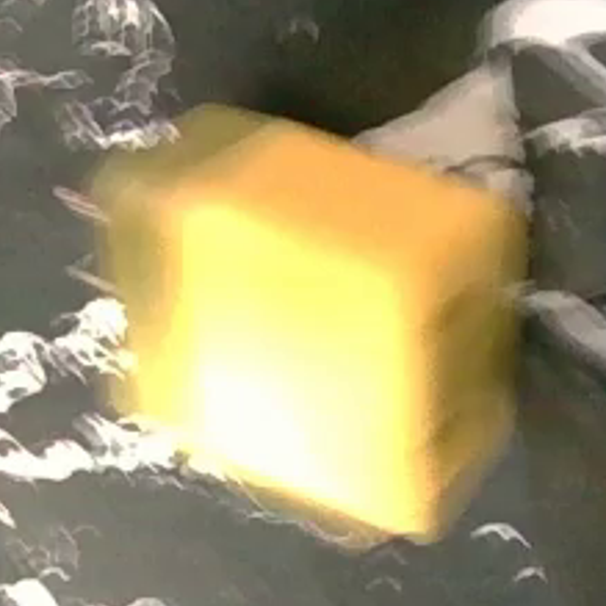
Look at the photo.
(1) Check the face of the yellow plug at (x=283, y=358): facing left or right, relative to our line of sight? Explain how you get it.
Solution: Normal (right, down, forward): (-0.54, 0.52, -0.66)
Result: left
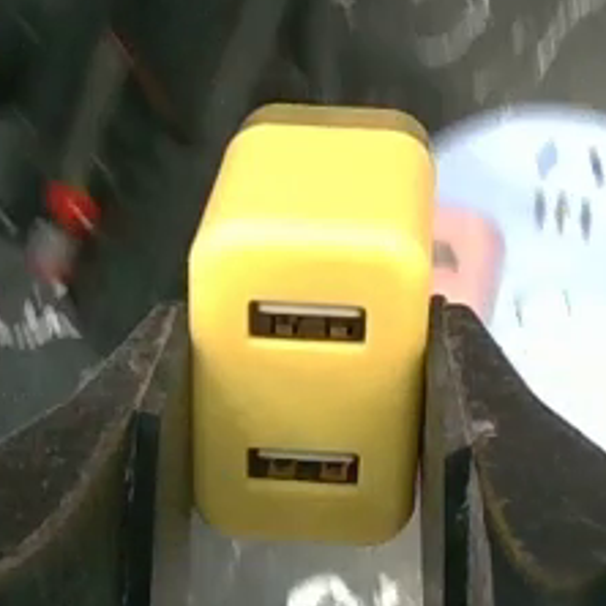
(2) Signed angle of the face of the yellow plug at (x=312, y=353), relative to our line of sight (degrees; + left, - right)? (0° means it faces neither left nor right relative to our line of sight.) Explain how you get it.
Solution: Normal (right, down, forward): (-0.13, 0.44, -0.89)
Result: 8
